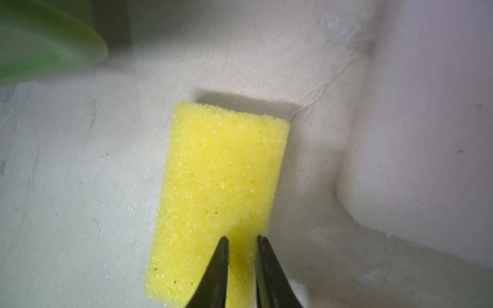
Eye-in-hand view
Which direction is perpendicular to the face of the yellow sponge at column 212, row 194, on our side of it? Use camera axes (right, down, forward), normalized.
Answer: (-0.15, -0.02, -0.99)
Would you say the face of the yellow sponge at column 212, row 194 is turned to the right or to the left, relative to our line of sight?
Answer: To the left
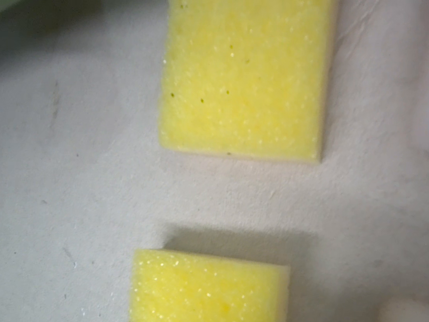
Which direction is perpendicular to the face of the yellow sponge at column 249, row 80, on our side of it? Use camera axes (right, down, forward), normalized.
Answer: (-0.43, -0.16, -0.89)
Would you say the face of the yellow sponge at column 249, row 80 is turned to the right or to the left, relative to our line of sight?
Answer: To the left
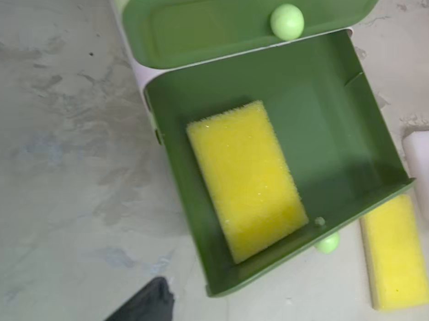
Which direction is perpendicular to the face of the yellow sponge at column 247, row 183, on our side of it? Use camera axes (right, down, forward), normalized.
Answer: (0.09, -0.17, -0.98)
